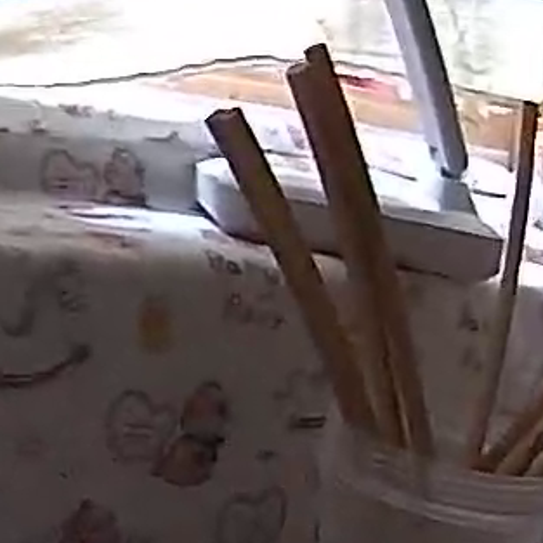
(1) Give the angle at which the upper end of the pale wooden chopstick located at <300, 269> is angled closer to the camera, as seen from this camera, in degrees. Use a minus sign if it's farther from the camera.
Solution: 24
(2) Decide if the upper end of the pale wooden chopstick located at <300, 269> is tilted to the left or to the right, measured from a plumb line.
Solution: to the left
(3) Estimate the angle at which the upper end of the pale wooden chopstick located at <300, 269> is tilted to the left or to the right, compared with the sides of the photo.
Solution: to the left by 25°
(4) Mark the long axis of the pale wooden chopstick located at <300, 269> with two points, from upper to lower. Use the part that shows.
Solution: <219, 108> and <368, 435>
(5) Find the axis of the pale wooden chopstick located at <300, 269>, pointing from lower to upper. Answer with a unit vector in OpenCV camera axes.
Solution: x=-0.42, y=-0.82, z=-0.39
